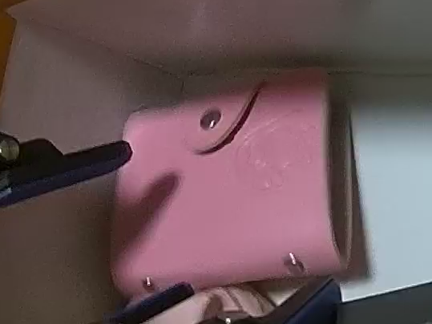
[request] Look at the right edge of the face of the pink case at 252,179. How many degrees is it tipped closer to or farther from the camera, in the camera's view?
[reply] closer by 36°
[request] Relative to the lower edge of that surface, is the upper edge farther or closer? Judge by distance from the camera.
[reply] farther
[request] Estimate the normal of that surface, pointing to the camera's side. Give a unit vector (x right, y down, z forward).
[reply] [-0.63, -0.16, -0.76]
